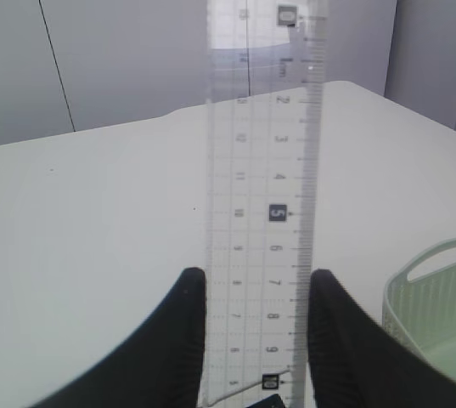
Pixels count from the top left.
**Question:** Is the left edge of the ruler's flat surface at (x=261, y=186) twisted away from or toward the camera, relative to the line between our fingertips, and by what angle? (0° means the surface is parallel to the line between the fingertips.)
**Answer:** 0°.

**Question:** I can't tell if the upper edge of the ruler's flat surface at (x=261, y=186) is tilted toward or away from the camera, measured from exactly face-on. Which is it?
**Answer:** Toward the camera.

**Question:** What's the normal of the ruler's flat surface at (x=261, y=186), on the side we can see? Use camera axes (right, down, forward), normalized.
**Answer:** x=-0.06, y=0.20, z=-0.98

